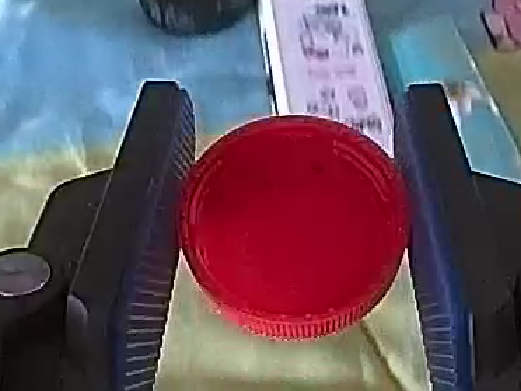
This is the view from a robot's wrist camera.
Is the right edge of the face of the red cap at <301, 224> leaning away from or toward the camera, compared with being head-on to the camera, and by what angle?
2 degrees toward the camera
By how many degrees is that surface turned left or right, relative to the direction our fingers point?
4 degrees left
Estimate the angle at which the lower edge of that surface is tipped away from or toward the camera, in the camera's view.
2 degrees toward the camera
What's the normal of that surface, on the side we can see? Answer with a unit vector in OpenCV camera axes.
[-0.08, -0.07, -0.99]
